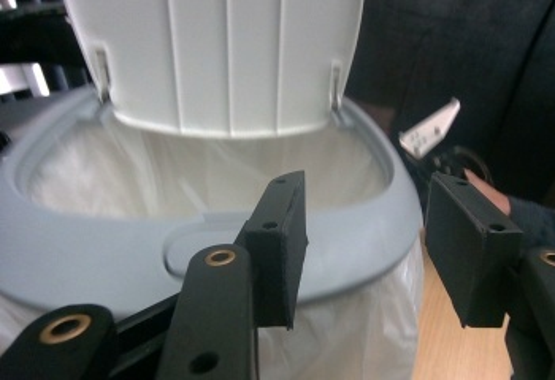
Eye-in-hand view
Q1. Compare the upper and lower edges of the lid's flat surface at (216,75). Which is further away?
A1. the lower edge

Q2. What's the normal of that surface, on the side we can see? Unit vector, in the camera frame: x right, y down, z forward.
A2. x=0.11, y=0.46, z=-0.88

